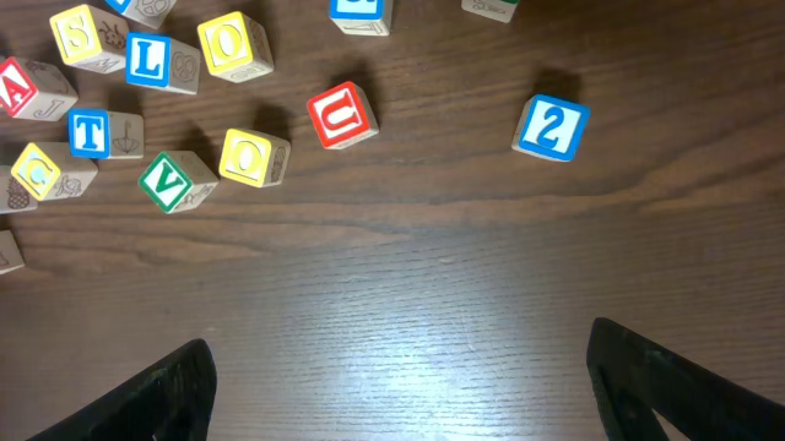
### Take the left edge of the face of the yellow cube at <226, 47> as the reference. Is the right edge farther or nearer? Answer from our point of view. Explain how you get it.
Normal (right, down, forward): (-0.15, 0.17, -0.97)
Result: nearer

